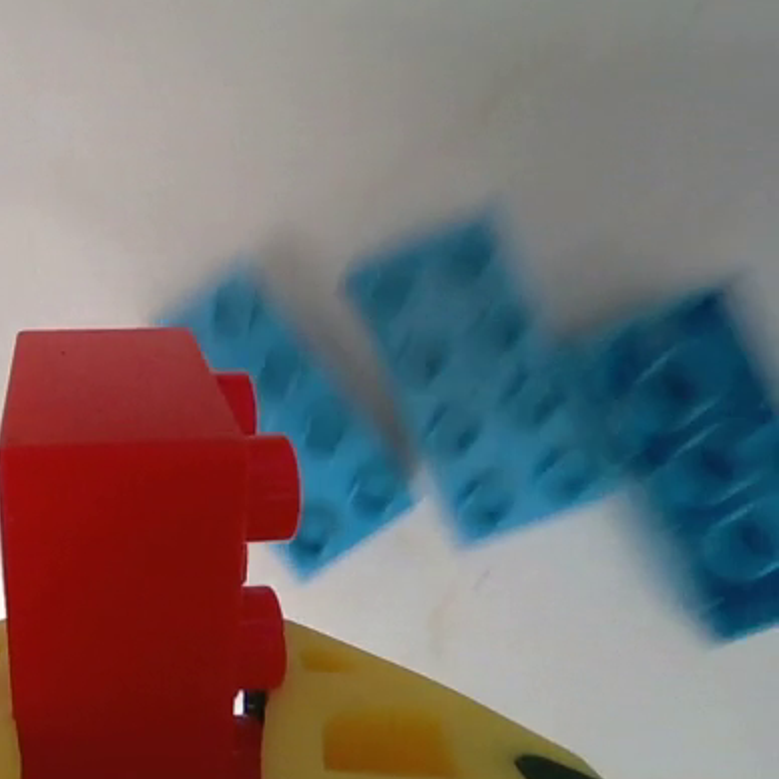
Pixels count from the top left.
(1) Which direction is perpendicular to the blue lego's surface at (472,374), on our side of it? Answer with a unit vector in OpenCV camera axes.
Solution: [0.09, 0.05, -0.99]
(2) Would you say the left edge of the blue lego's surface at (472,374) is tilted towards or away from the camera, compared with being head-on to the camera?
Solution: towards the camera
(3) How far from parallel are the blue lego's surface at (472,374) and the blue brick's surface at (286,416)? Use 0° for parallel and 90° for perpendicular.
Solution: 2°
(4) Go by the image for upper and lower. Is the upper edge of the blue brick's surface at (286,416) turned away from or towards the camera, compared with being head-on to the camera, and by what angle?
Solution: 5° towards the camera
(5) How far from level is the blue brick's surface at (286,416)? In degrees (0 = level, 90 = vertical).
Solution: 2°
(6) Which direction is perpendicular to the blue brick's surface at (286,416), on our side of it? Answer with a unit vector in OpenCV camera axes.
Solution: [0.12, 0.05, -0.99]
